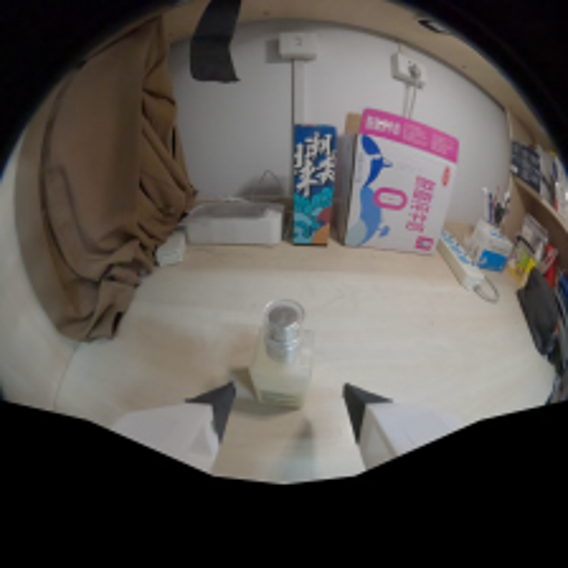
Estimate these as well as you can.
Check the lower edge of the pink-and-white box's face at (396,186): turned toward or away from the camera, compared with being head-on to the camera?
away
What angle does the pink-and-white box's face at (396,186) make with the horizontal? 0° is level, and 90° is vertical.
90 degrees
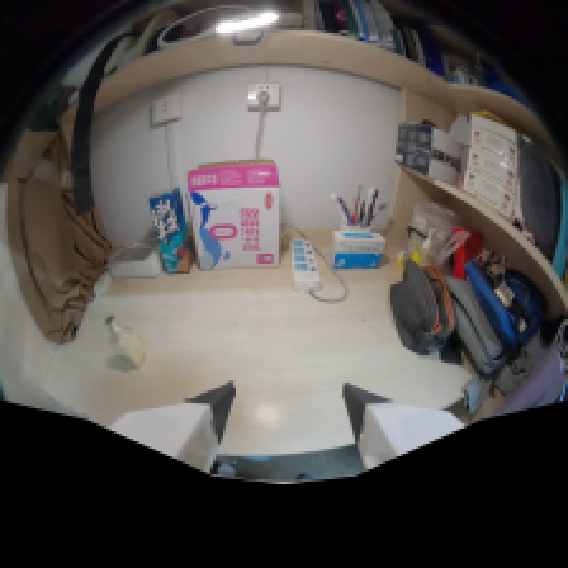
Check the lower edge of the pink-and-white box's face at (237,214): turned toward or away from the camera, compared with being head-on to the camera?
away
